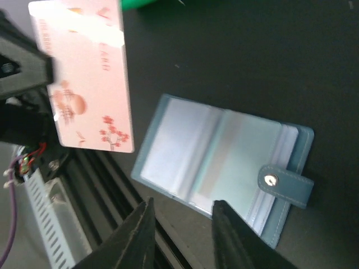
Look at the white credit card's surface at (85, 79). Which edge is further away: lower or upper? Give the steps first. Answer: Normal (right, down, forward): (-0.22, 0.34, -0.91)
Result: the lower edge
